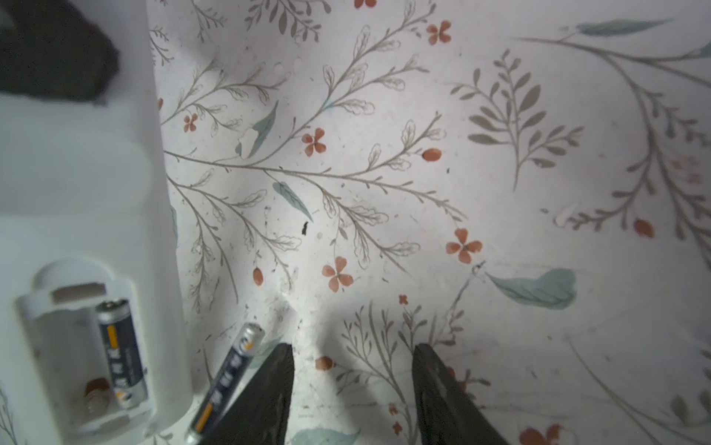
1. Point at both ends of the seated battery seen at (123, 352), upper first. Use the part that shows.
(112, 299) and (135, 408)
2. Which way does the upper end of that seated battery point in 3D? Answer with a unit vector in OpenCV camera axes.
x=0.12, y=-0.93, z=-0.34
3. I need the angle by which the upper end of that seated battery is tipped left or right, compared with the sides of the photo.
left by 12°
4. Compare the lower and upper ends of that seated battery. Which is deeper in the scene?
the lower end
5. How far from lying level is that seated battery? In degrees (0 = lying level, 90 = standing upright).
25°
